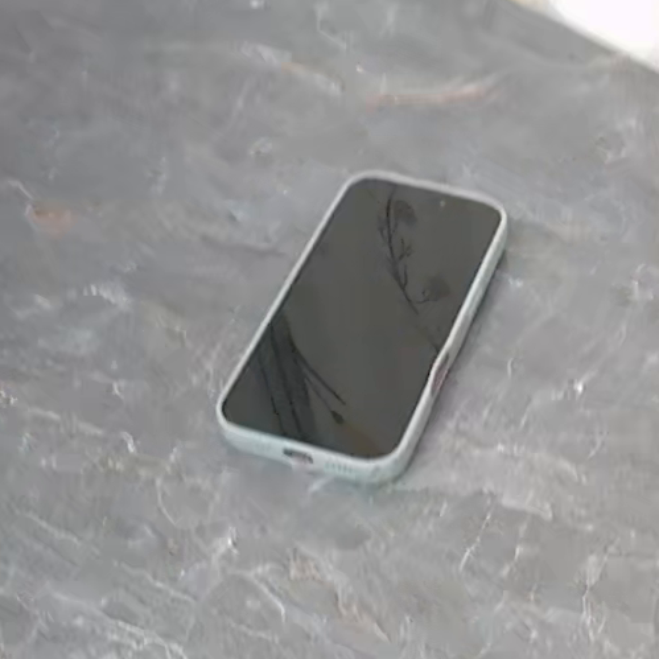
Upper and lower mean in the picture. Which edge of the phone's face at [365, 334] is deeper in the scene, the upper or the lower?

Upper

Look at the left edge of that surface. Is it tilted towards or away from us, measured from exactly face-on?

Away

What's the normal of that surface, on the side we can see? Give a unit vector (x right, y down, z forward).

x=-0.12, y=-0.77, z=-0.62

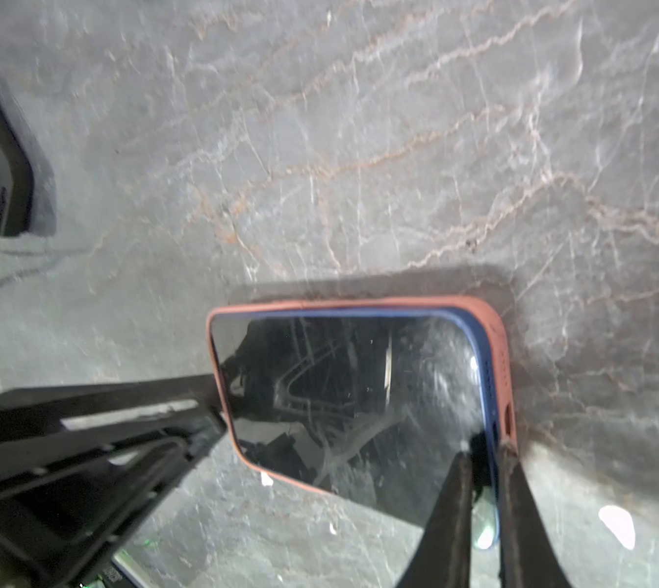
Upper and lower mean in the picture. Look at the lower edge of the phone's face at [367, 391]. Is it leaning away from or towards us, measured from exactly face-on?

Away

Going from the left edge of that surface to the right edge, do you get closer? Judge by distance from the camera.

Yes

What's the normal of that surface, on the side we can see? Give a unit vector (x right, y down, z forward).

x=-0.76, y=0.18, z=-0.62

